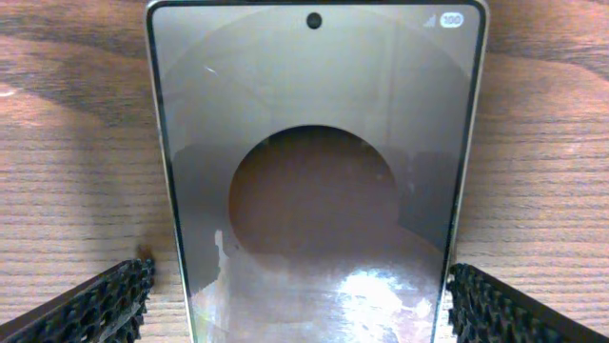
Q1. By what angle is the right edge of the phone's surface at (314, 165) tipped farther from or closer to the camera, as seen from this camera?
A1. 2° farther

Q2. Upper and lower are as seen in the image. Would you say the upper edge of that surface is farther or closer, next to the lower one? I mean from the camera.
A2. closer

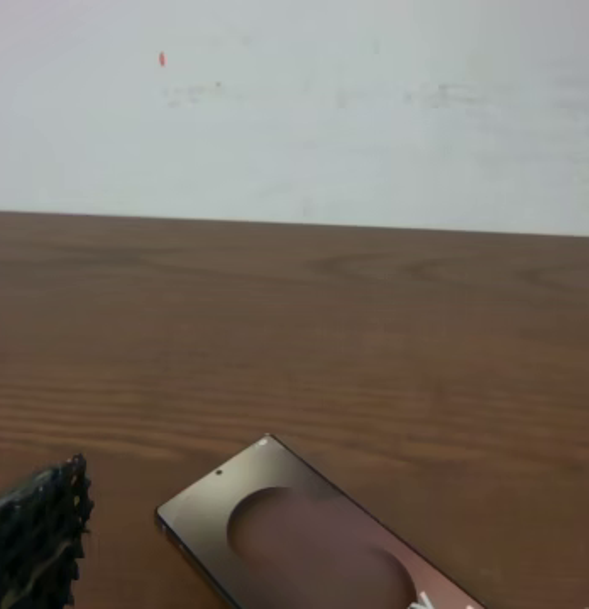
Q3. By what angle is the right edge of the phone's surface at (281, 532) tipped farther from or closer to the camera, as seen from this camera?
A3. 4° closer

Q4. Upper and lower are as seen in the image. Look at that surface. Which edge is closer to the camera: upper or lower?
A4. lower

